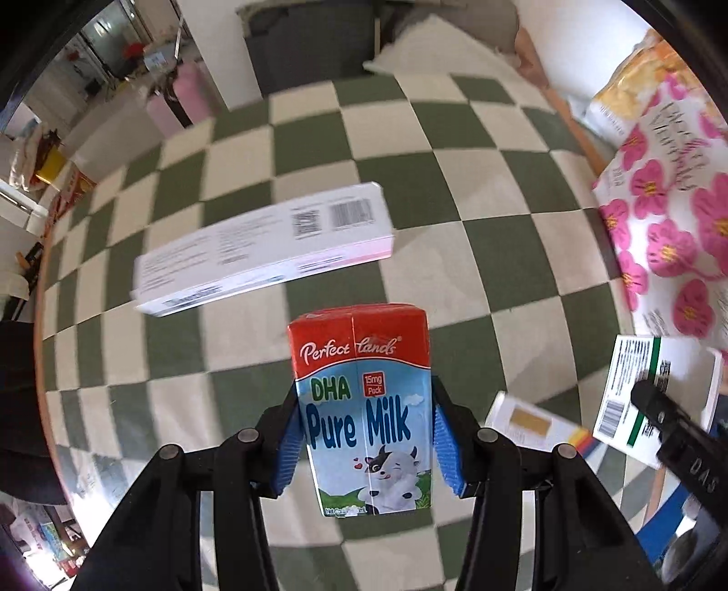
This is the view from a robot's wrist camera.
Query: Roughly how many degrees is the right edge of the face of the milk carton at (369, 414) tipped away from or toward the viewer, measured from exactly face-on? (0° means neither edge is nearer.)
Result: Away by 3 degrees
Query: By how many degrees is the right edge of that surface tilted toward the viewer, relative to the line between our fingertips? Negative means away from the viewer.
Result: -1
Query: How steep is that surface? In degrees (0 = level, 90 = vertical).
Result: 9 degrees
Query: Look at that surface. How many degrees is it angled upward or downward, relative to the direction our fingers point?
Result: Up by 18 degrees
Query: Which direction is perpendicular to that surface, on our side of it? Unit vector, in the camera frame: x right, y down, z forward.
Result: (0.02, -0.10, -1.00)
